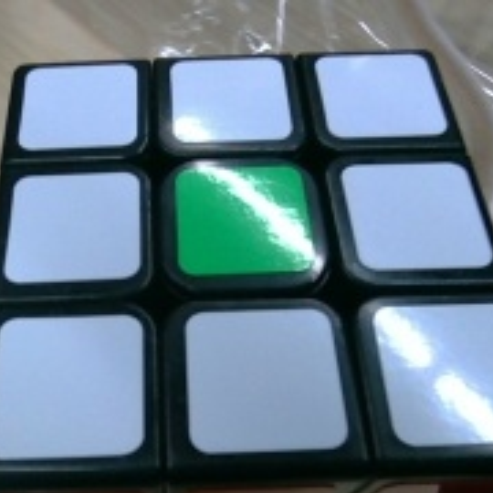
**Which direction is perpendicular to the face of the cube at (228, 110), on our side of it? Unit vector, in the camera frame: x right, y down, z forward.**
(0.08, -0.55, -0.83)

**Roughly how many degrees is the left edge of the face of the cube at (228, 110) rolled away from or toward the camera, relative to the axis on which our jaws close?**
away from the camera by 2°

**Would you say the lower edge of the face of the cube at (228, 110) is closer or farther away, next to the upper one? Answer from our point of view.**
closer

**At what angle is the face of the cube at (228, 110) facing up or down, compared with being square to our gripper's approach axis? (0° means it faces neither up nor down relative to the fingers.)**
up by 44°

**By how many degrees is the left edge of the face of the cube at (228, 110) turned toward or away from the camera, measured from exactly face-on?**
toward the camera by 4°

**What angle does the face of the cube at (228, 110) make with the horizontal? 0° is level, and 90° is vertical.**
5°

